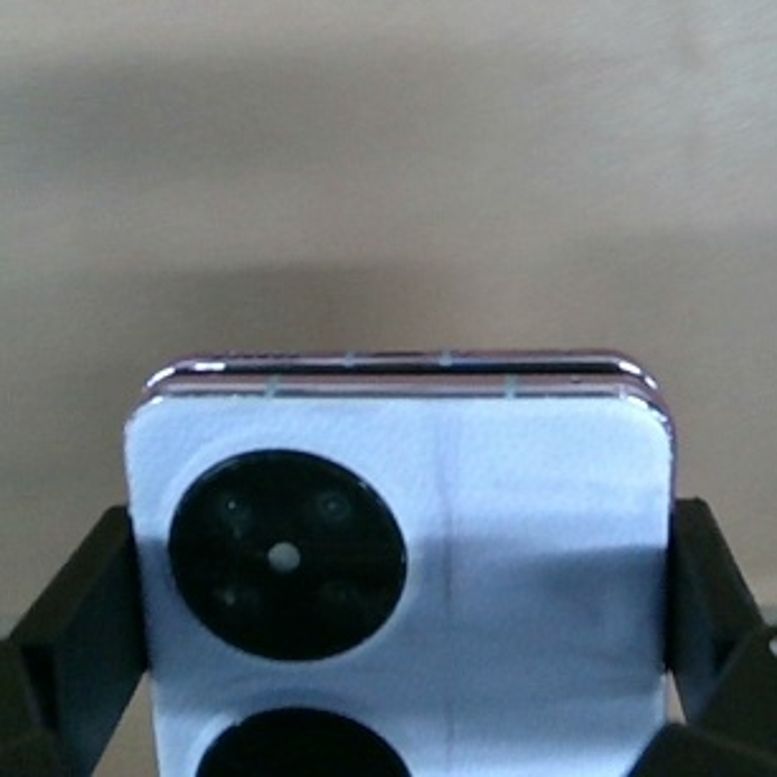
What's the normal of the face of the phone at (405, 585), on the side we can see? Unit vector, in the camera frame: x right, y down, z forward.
x=-0.09, y=0.39, z=-0.92

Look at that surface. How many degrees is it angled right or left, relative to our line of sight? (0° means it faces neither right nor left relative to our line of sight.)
left by 5 degrees

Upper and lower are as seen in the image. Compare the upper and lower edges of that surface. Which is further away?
lower

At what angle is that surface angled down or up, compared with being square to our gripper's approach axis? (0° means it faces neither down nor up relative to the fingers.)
down by 4 degrees

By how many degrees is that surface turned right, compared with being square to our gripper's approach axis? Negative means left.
-1

